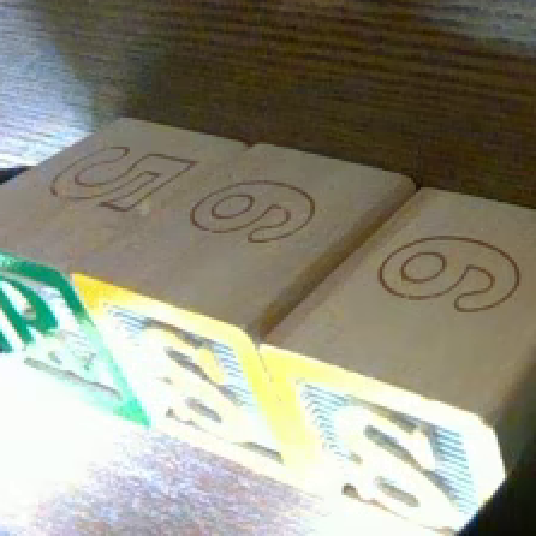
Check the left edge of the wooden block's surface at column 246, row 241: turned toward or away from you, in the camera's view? away from me
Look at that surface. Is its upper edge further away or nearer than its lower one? further away
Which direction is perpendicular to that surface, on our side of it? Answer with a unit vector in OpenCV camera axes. [-0.31, -0.75, -0.59]
